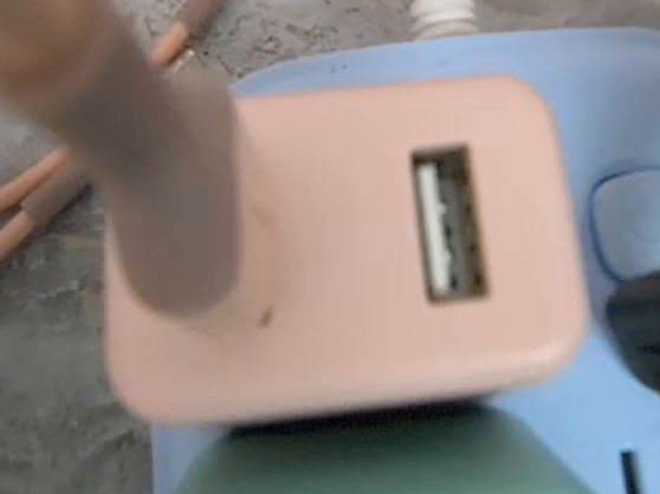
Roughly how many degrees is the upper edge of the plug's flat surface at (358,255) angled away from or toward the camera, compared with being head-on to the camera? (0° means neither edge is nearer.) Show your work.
Normal (right, down, forward): [-0.01, -0.11, -0.99]
Result: Away by 6 degrees.

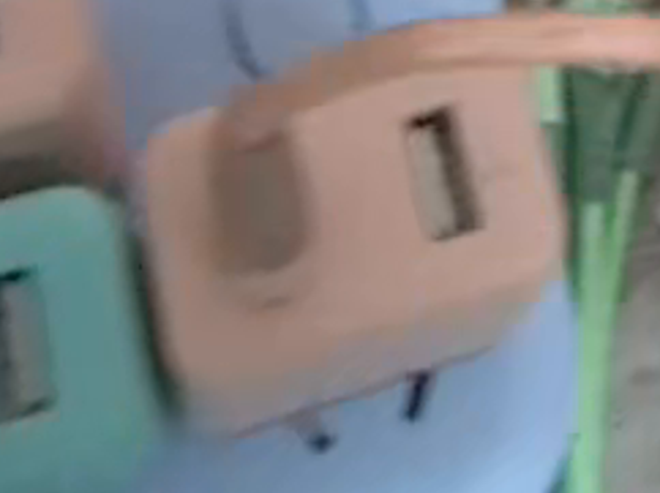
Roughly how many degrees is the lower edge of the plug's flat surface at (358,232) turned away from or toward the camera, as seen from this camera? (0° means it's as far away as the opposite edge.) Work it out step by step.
Normal (right, down, forward): [0.04, -0.12, -0.99]
Result: Toward by 7 degrees.

